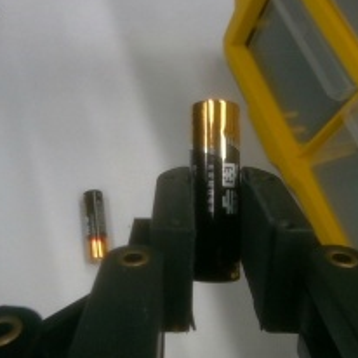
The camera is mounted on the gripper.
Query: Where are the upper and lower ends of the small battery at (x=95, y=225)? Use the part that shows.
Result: (x=92, y=190) and (x=98, y=261)
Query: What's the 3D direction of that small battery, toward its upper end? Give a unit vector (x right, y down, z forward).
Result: (-0.15, -0.92, 0.37)
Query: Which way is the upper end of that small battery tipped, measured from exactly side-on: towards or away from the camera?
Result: Away
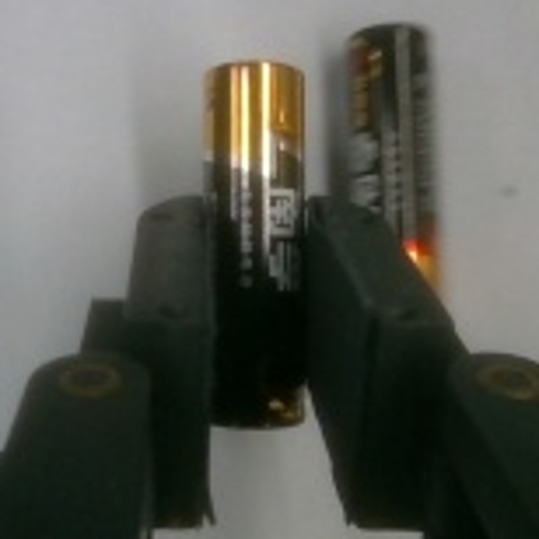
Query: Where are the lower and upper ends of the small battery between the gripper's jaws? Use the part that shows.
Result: (x=263, y=425) and (x=254, y=61)
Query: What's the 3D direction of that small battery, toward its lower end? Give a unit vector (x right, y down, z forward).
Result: (0.02, 0.99, 0.11)
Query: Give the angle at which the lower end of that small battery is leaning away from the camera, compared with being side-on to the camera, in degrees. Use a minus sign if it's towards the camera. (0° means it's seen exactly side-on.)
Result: 4
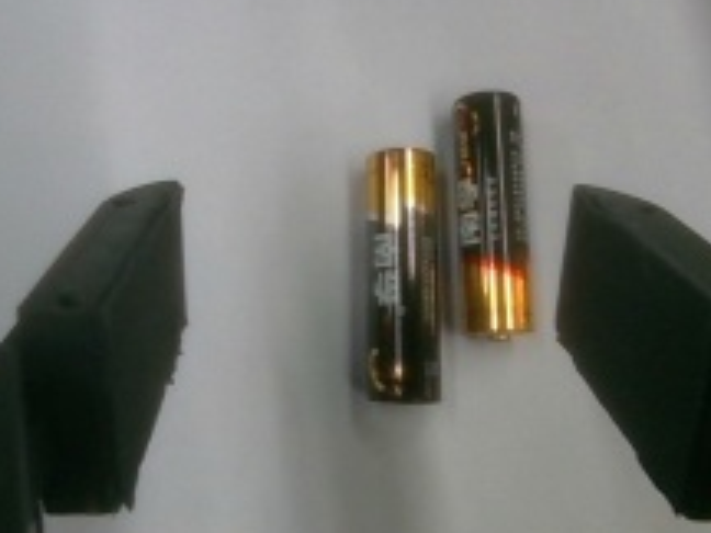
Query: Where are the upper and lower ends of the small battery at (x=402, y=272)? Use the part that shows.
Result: (x=401, y=149) and (x=403, y=400)
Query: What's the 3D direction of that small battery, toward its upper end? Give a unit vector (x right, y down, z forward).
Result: (0.01, -0.99, 0.11)
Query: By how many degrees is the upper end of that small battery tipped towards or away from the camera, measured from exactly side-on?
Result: 6° away
